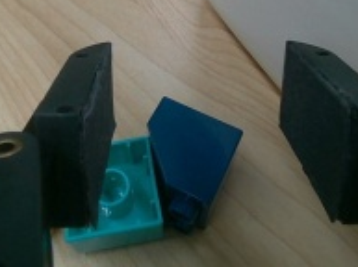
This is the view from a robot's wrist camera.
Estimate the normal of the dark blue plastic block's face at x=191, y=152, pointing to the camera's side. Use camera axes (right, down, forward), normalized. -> (0.01, -0.41, -0.91)
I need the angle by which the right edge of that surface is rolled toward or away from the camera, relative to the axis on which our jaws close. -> toward by 2°
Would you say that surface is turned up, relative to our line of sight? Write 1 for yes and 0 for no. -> 1
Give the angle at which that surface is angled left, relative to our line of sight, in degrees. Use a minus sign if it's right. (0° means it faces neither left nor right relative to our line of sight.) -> -2
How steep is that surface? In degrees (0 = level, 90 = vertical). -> 1°
